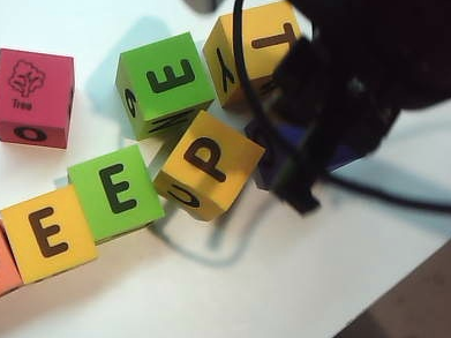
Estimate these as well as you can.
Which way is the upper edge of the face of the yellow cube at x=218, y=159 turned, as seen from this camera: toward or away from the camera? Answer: Away.
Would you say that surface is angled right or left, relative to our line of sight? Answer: Right.
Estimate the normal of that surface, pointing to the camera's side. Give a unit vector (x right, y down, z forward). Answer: [0.26, -0.24, -0.93]
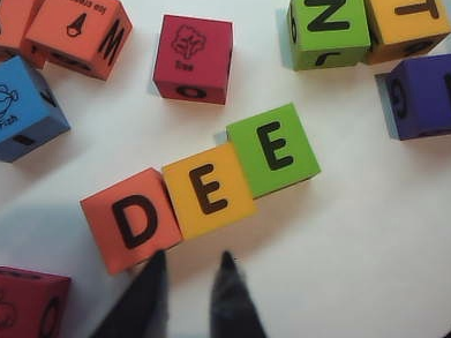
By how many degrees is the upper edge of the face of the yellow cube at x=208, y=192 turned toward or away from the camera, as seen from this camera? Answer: 4° away.
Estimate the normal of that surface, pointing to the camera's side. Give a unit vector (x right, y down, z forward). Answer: [-0.01, -0.11, -0.99]
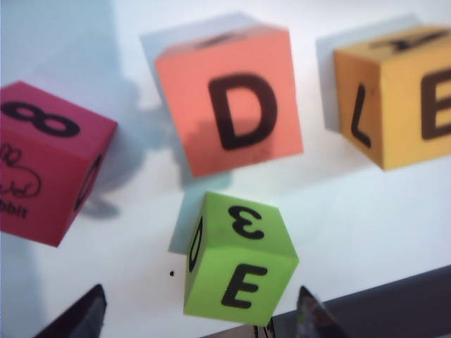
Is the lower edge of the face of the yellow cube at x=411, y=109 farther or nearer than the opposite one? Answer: Farther.
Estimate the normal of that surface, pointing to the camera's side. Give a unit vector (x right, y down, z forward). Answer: [0.07, 0.45, -0.89]
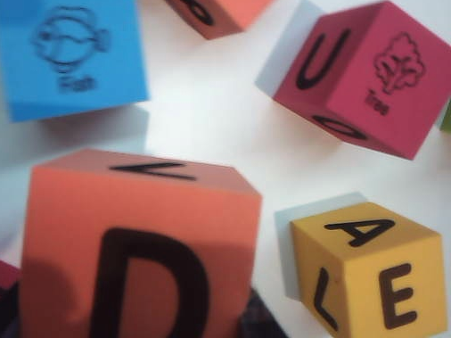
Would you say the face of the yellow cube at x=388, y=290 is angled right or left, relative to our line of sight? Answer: Right.
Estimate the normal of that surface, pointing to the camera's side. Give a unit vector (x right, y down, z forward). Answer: [0.32, 0.24, -0.92]
